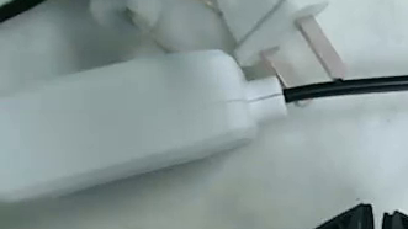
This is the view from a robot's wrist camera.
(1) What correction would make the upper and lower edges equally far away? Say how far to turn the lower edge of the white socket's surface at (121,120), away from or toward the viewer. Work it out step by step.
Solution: Normal (right, down, forward): [-0.17, -0.19, -0.97]
Result: turn it away from the viewer by 10°
